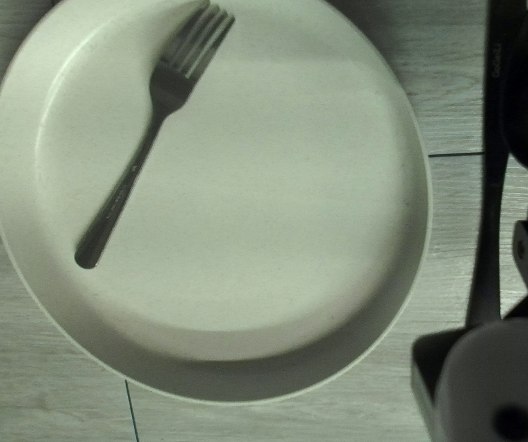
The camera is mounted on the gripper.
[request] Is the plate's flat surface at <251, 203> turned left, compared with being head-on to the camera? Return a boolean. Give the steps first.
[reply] Normal (right, down, forward): x=-0.31, y=0.23, z=-0.93
Result: true
